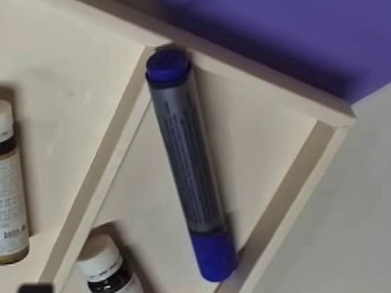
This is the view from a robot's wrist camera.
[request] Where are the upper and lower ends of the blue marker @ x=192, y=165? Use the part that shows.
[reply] x=163, y=45 and x=221, y=282
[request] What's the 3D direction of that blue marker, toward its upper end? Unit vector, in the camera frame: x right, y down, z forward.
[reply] [-0.18, -0.75, -0.63]
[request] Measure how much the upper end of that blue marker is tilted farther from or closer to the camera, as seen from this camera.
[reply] 42° closer
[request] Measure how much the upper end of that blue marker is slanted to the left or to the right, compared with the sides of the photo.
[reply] 14° left
